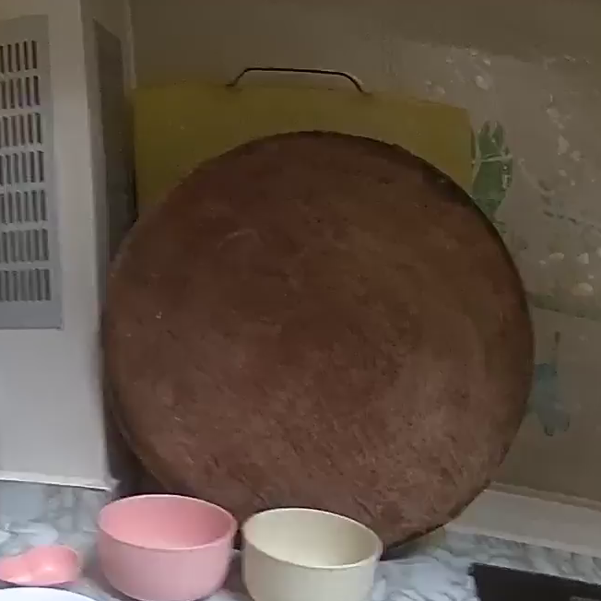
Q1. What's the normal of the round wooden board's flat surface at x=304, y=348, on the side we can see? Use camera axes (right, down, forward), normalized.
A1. [0.09, 0.13, -0.99]

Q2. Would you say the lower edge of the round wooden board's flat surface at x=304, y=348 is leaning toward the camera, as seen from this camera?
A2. No.

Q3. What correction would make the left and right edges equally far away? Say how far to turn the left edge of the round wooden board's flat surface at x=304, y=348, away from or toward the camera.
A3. Turn it 5 deg away from the camera.

